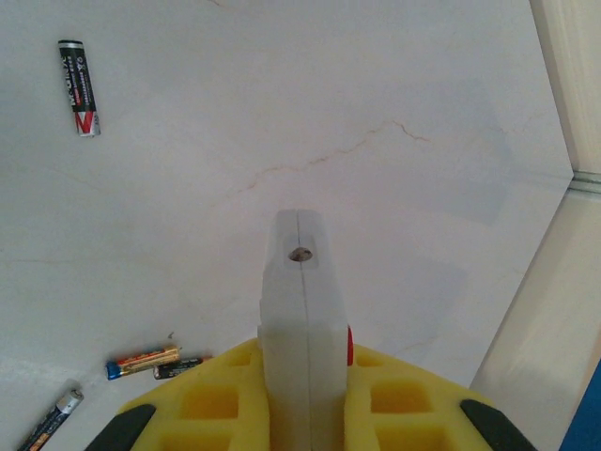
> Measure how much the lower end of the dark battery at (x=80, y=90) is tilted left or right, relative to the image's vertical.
Right by 12 degrees
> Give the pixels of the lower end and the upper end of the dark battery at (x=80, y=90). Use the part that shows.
(x=90, y=136) and (x=69, y=39)
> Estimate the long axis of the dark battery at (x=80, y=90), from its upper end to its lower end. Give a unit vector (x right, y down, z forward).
x=0.03, y=0.94, z=0.33
